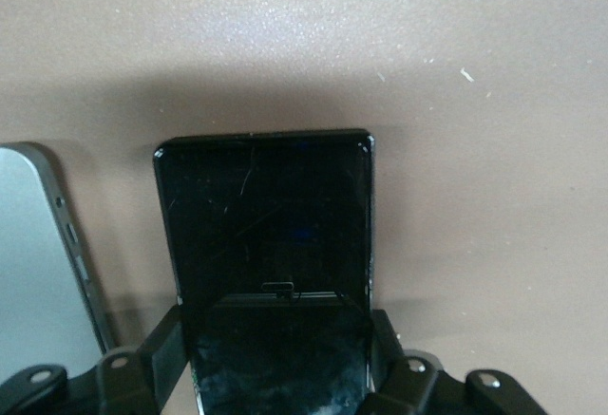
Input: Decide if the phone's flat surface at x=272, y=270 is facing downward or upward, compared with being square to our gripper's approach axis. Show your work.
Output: Normal (right, down, forward): x=-0.02, y=0.32, z=-0.95
Fingers: x=0.00, y=-0.17, z=0.99
Result: down
